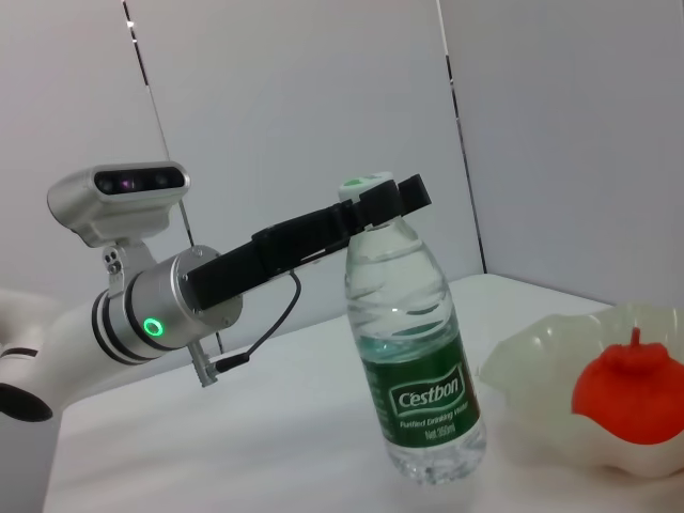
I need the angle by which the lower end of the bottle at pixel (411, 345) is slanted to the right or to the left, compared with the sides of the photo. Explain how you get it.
Ends: lower (443, 482); upper (382, 219)
Result: to the right by 13 degrees
